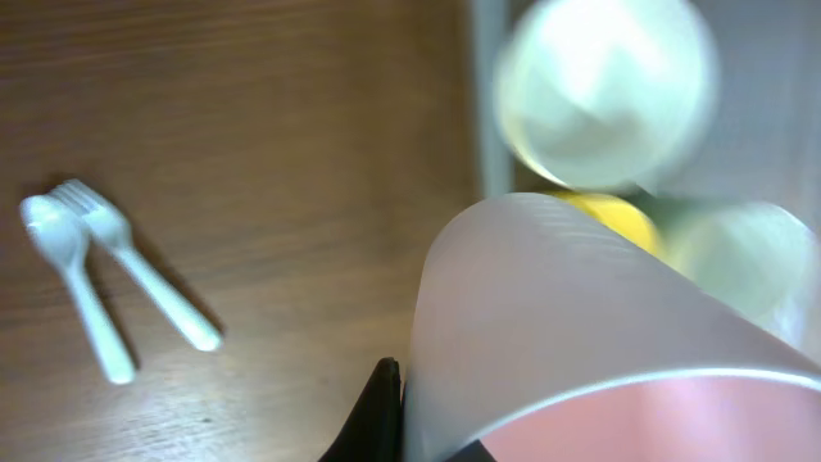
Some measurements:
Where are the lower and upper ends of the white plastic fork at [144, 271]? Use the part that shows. [212, 350] and [67, 181]
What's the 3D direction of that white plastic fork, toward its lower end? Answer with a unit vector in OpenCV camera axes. (0.50, 0.82, 0.28)
